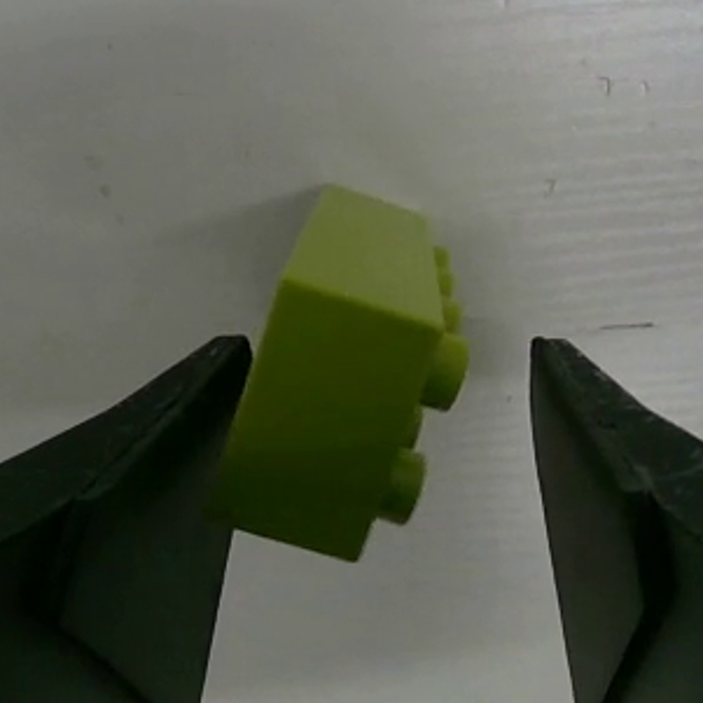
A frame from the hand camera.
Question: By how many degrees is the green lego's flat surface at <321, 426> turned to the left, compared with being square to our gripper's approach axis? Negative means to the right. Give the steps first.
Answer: Normal (right, down, forward): [-0.06, 0.25, -0.97]
Fingers: [0.04, -0.84, 0.55]
Result: -2

